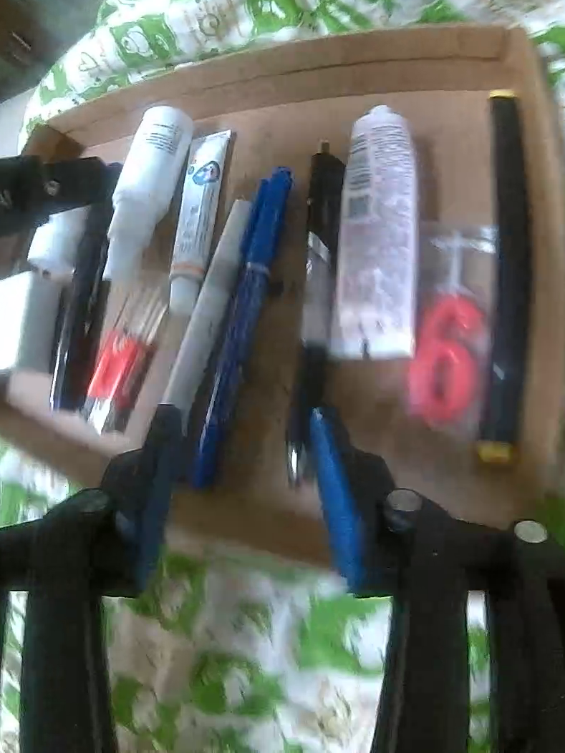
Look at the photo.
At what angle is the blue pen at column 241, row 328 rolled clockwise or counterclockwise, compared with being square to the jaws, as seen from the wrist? Clockwise by 16 degrees.
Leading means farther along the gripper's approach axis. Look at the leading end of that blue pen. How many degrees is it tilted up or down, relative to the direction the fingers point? Up by 65 degrees.
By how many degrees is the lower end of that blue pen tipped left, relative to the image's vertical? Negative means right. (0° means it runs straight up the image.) 15
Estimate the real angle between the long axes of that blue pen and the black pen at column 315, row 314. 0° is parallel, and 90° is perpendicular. 7 degrees.
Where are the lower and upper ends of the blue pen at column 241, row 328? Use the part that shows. column 199, row 488 and column 283, row 167
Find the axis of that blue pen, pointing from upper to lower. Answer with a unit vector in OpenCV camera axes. [-0.24, 0.97, -0.05]
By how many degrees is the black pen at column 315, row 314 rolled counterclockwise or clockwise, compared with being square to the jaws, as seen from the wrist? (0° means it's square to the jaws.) Clockwise by 9 degrees.
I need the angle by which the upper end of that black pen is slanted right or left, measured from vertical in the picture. Right by 6 degrees.
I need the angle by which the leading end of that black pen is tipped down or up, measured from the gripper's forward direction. Up by 62 degrees.
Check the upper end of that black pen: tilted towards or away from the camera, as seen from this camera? Away.
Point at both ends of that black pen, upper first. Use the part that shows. column 329, row 141 and column 292, row 485
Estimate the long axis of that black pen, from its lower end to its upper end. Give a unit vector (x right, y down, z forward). [0.13, -0.99, 0.09]
